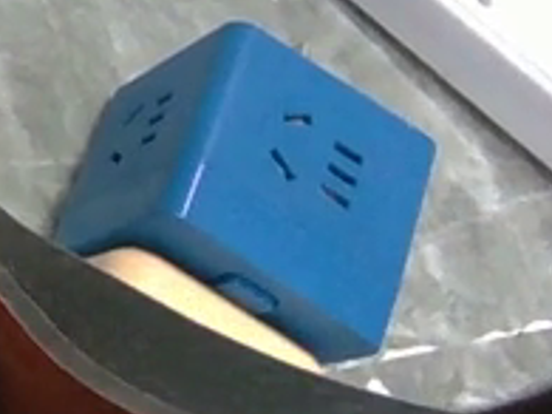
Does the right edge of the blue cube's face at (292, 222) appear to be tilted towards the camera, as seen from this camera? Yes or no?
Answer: No.
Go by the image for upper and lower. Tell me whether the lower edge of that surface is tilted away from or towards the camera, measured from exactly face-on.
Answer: Towards.
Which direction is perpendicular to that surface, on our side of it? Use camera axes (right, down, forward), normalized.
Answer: [0.60, -0.24, -0.76]
